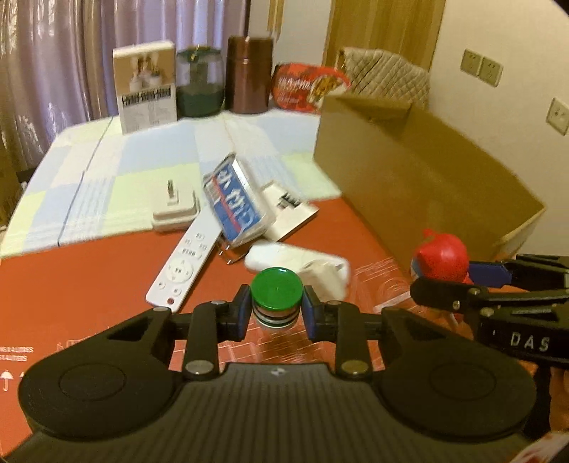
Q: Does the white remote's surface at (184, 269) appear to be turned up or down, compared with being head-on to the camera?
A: Up
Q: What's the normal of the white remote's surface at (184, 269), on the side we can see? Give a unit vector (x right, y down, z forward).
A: [0.09, -0.65, -0.75]
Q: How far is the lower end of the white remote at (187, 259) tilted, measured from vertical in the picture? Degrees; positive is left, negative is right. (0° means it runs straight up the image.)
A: 30
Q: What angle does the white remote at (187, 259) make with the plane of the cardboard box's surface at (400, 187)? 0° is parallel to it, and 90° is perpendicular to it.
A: 36°
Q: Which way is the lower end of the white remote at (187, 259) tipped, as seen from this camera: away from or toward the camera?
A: Toward
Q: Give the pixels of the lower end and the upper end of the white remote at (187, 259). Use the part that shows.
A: (160, 309) and (216, 210)
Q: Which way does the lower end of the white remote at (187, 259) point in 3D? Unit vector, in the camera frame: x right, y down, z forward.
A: [-0.25, 0.72, -0.65]
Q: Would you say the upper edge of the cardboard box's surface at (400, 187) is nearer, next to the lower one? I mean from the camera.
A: Yep
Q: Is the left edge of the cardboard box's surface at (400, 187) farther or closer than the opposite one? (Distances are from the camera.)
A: Farther
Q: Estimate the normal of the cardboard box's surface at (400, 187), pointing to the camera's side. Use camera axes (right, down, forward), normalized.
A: [-0.92, 0.22, -0.31]
